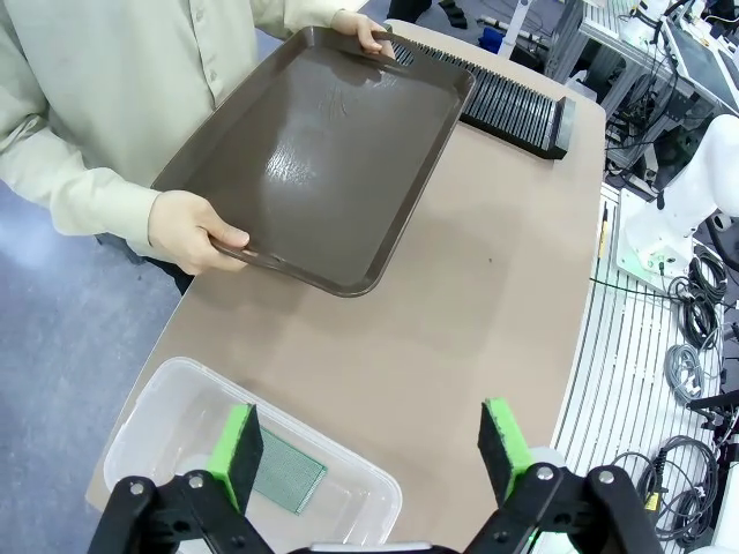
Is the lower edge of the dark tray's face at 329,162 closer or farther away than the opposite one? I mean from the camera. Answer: closer
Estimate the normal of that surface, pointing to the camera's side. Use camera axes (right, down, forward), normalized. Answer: [0.03, -0.40, -0.91]
